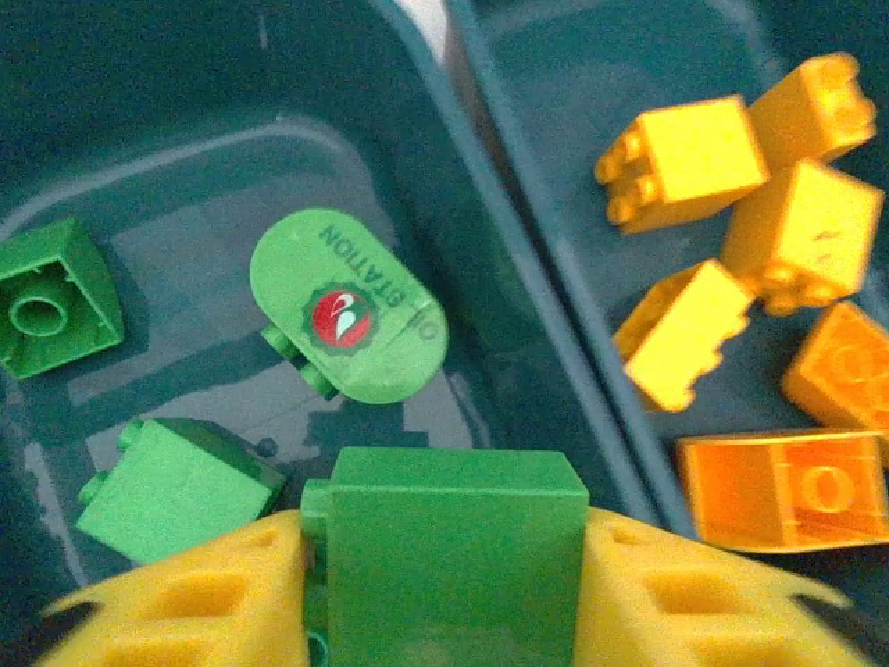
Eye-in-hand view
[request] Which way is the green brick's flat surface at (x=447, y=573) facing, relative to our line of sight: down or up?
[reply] Down
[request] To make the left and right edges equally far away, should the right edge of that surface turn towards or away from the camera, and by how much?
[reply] Turn it towards the camera by 4 degrees
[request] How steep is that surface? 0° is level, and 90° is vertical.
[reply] 18 degrees
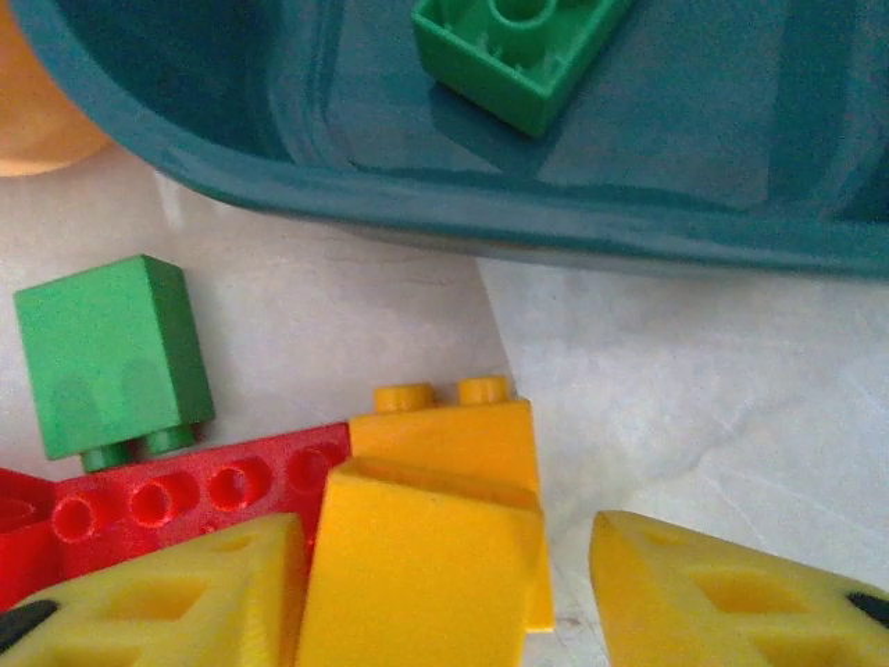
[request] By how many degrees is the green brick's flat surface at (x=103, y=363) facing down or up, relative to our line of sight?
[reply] Up by 2 degrees
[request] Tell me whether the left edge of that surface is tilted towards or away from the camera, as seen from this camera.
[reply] Away
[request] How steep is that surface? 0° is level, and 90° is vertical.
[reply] 2 degrees
